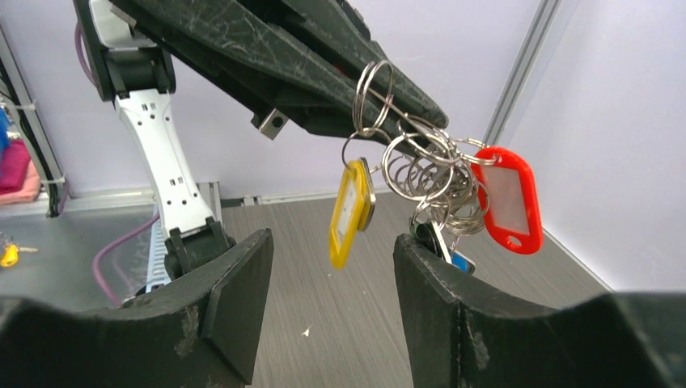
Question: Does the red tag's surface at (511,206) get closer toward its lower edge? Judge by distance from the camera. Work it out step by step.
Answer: Normal (right, down, forward): (-0.67, 0.61, -0.42)
Result: No

